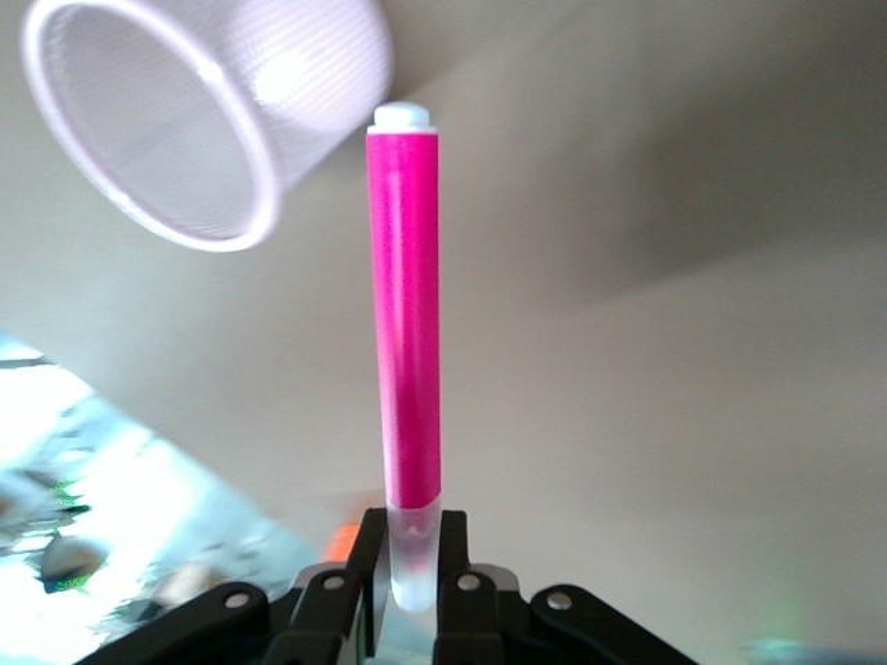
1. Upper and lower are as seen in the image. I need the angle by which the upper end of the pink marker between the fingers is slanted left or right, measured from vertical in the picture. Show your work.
Ends: upper <402, 103>; lower <416, 611>
Result: 2 degrees left
